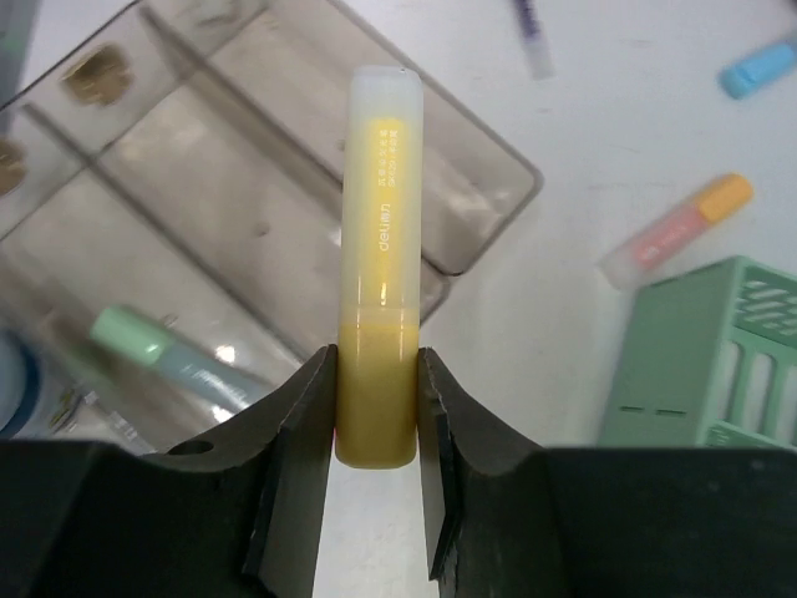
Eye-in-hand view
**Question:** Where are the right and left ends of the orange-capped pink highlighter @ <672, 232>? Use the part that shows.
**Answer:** <747, 181> and <606, 277>

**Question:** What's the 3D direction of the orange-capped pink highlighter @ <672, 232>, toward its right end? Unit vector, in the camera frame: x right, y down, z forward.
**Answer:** x=0.83, y=-0.56, z=0.01

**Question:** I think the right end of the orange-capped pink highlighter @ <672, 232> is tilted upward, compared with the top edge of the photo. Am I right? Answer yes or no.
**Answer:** Yes

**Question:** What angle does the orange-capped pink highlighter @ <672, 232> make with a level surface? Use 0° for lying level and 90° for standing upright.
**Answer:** 8 deg

